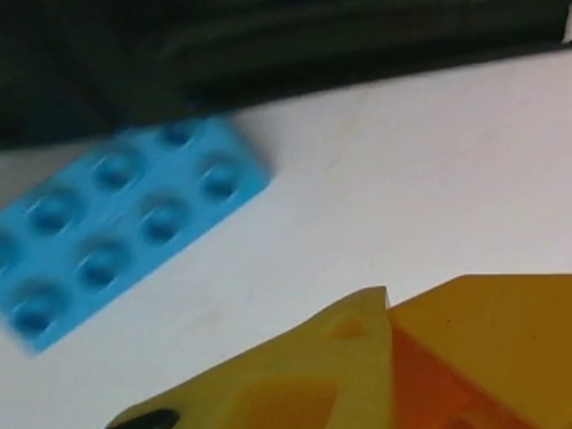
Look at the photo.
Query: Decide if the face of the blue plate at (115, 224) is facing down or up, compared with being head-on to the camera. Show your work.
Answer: Normal (right, down, forward): [-0.01, 0.25, -0.97]
Result: Down.
